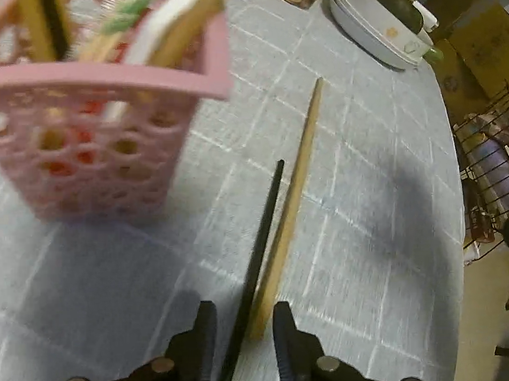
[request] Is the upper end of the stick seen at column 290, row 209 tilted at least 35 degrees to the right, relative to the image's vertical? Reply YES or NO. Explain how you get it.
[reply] Ends: upper column 320, row 77; lower column 254, row 340
Result: NO
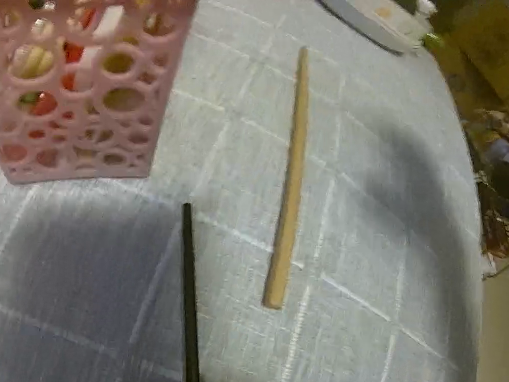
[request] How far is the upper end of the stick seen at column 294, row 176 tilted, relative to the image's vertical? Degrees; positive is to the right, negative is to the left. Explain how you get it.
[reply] Ends: upper column 304, row 47; lower column 273, row 308
Result: 7
